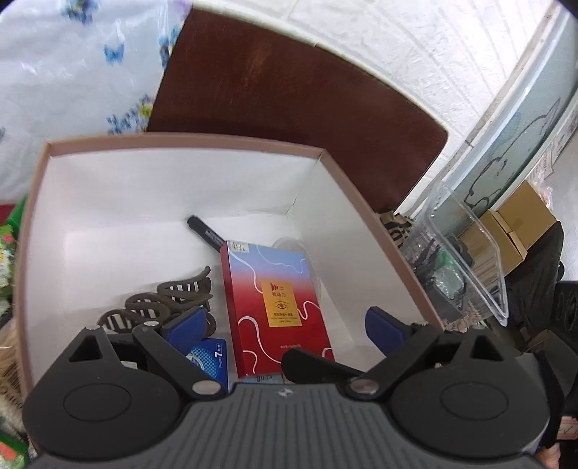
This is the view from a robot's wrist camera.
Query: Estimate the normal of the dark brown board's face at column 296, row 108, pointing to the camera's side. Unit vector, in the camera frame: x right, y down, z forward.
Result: (0.41, 0.73, -0.54)
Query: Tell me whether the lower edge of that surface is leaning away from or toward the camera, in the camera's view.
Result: away from the camera
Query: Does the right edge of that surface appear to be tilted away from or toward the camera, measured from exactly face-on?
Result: away from the camera
